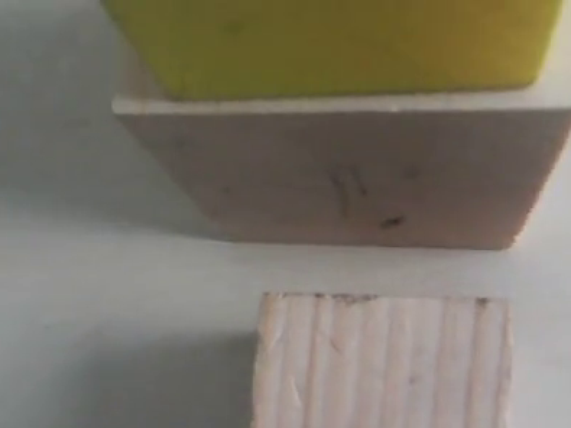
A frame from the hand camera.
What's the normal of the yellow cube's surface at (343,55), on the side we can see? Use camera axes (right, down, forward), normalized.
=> (-0.05, 0.94, -0.32)
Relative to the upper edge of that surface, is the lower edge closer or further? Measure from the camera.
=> Further
